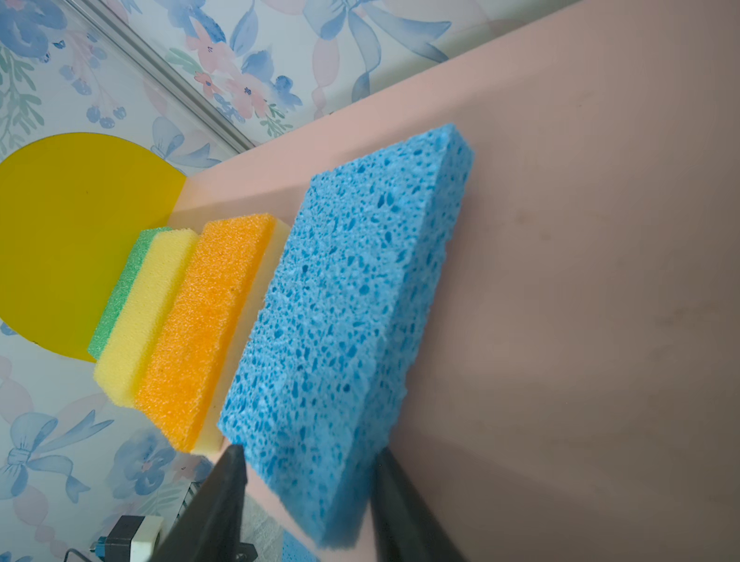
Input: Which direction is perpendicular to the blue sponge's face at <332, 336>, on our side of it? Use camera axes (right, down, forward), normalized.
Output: x=-0.55, y=-0.38, z=-0.75
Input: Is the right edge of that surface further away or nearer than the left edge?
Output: nearer
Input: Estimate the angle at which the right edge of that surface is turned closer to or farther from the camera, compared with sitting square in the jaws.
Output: 44 deg closer
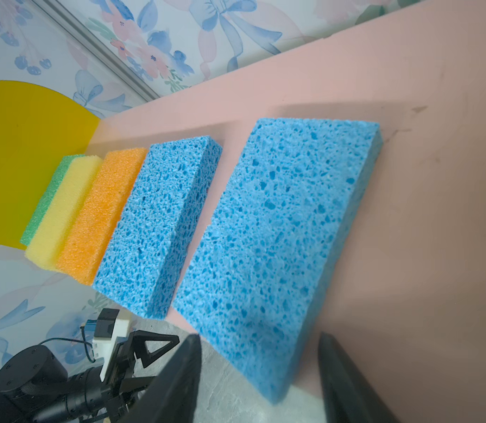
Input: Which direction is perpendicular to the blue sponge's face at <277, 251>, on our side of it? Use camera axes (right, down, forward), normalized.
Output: x=-0.54, y=-0.36, z=-0.76
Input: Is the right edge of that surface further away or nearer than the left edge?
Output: nearer
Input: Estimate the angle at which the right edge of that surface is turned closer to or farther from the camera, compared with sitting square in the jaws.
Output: 30 deg closer
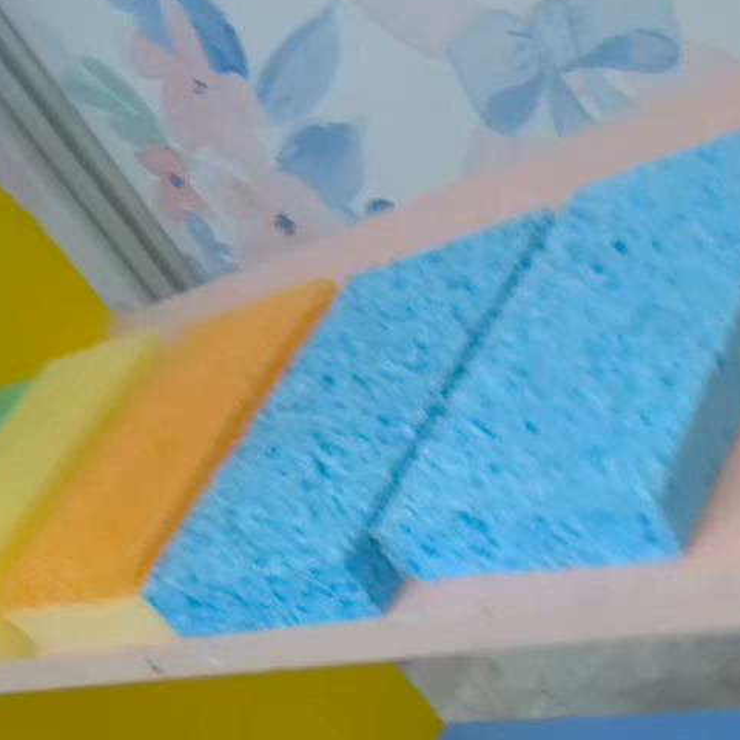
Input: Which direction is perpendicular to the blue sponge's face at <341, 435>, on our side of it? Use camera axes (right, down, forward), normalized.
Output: x=-0.55, y=-0.76, z=-0.34
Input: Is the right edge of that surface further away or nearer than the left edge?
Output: nearer
